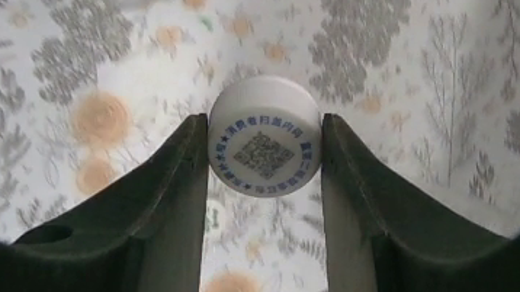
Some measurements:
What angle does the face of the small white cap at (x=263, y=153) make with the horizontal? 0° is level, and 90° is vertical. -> 35 deg
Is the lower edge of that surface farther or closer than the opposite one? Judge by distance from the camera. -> Farther
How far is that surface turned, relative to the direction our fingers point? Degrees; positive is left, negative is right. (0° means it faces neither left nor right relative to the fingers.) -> -2
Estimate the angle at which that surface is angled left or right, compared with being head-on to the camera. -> 1 deg right
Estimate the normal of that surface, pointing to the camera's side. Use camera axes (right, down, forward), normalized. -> [0.01, 0.62, -0.78]
